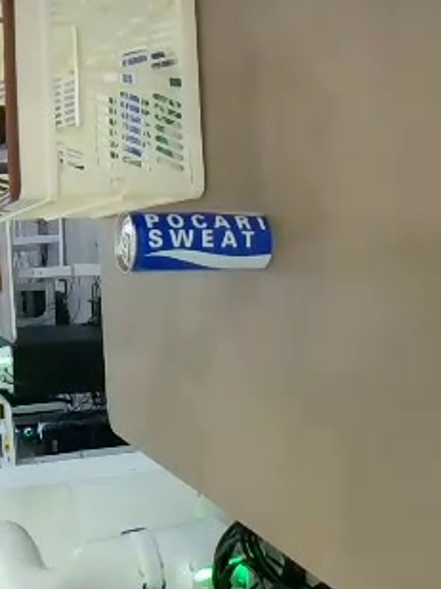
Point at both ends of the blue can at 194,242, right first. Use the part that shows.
272,244 and 117,241
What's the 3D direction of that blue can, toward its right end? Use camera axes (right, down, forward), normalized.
(0.89, -0.01, 0.46)
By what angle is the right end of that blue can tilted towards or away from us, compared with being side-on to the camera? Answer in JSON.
{"direction": "away", "degrees": 25}
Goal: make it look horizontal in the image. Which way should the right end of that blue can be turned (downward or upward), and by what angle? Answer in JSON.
{"turn": "up", "degrees": 1}
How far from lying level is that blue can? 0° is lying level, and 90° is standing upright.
88 deg
